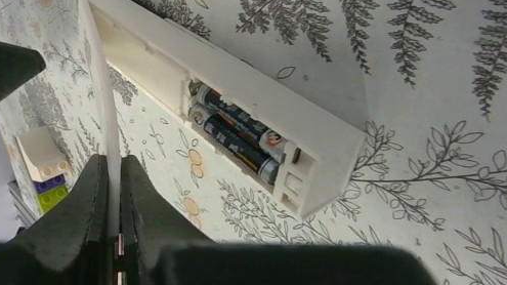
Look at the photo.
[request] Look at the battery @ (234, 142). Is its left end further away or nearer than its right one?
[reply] further away
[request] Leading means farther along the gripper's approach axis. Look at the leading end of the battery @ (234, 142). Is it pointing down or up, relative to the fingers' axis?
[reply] down
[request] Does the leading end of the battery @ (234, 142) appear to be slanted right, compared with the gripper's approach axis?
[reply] nope
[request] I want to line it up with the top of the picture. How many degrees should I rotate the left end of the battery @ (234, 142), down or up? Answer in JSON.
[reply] {"turn": "down", "degrees": 40}
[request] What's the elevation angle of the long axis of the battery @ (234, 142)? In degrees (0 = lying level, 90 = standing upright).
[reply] 1 degree
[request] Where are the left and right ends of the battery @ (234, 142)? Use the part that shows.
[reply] (192, 107) and (278, 179)
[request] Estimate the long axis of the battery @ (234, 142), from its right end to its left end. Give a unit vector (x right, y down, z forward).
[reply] x=-0.68, y=-0.57, z=0.46
